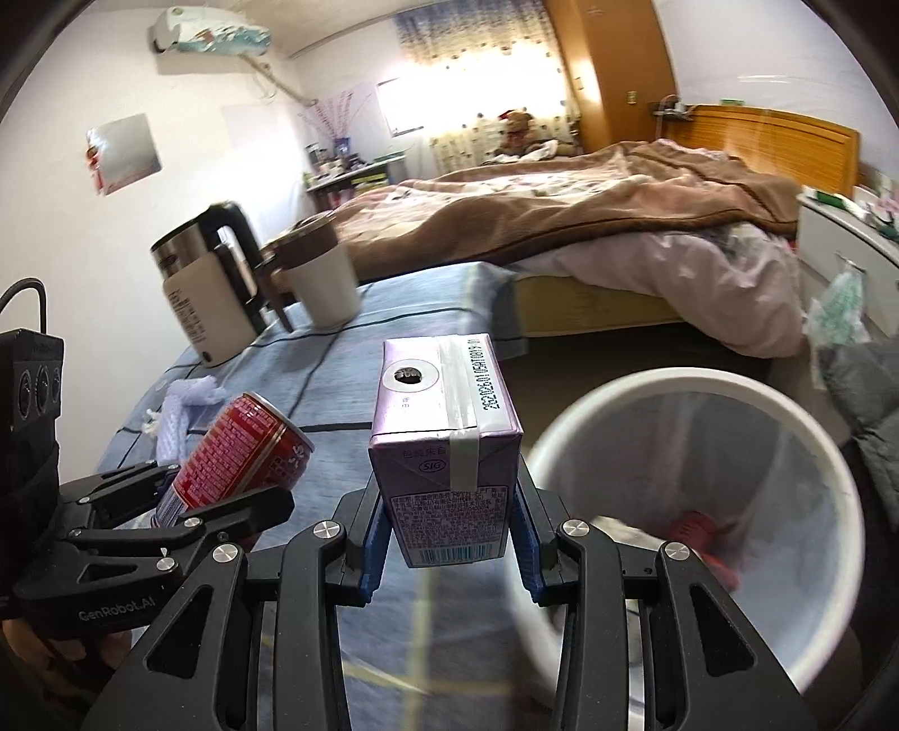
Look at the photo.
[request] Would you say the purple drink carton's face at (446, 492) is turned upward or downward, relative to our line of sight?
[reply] down
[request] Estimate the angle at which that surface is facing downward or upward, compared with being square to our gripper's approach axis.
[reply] 19° down
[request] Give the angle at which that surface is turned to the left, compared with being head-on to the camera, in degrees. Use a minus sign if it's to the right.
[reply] -6
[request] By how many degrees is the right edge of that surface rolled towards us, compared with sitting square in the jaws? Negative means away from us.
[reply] -3
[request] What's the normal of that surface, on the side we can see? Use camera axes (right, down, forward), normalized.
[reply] (0.07, 0.52, -0.85)
